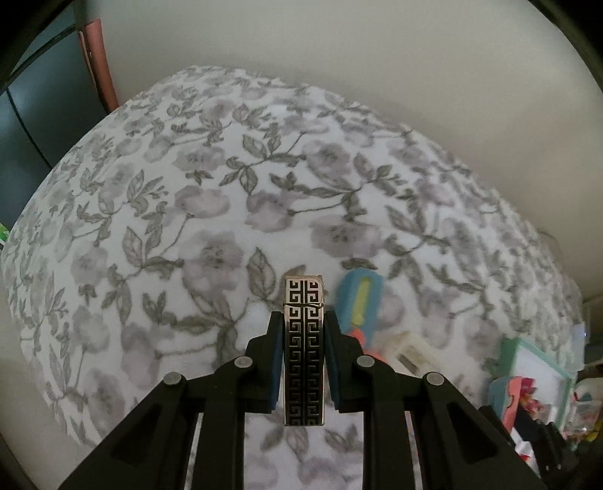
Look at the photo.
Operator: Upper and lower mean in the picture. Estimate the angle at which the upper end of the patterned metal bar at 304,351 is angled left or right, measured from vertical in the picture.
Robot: left by 1°
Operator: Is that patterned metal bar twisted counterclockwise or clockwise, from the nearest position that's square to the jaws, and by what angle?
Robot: counterclockwise by 1°
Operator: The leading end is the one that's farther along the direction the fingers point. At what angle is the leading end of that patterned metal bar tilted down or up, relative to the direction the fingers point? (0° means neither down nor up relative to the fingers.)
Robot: up by 60°
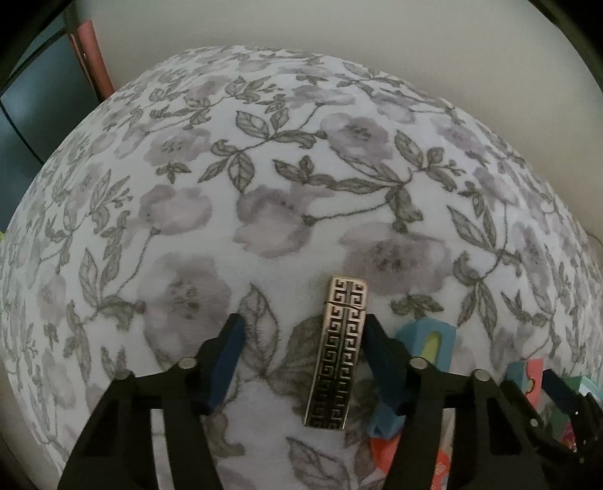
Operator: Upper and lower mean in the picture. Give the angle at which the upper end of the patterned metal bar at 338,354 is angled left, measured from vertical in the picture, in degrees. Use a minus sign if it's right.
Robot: -10
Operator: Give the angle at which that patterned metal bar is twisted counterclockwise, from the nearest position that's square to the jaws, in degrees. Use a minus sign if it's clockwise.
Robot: -13
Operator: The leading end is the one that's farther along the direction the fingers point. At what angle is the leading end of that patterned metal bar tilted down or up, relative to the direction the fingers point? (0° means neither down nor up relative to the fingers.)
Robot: up by 53°
